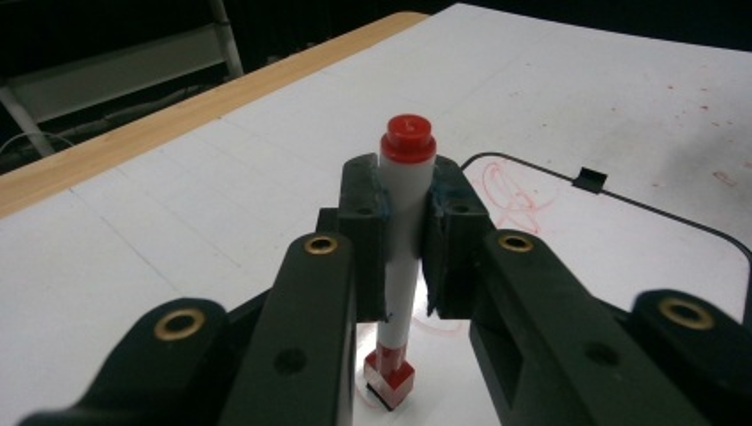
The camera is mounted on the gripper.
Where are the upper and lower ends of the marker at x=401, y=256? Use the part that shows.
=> x=413, y=114 and x=388, y=409
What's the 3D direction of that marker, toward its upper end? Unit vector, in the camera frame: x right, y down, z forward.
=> [0.03, -0.86, -0.50]
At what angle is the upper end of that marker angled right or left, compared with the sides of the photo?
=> right by 5 deg
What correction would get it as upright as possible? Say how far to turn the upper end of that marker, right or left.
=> turn it left by 3 deg
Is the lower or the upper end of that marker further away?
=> lower
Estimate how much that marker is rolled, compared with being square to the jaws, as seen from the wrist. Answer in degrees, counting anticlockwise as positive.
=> -2
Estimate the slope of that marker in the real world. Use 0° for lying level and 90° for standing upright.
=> 77 deg
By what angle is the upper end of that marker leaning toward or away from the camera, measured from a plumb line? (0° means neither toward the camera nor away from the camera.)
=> away by 12 deg
